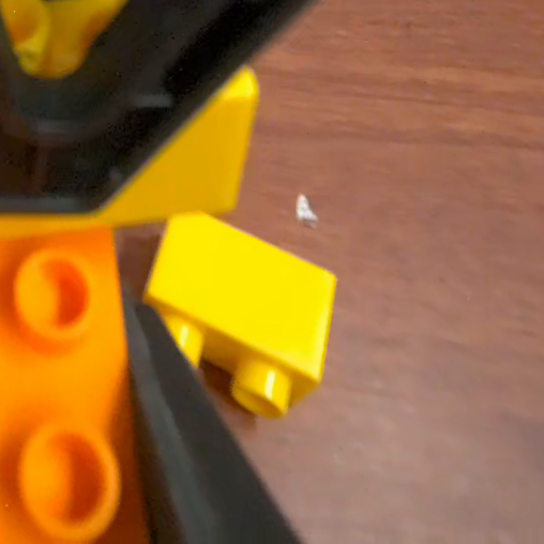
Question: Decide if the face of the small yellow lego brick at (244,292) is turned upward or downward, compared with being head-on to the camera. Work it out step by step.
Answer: Normal (right, down, forward): x=0.32, y=-0.39, z=-0.86
Result: Up.

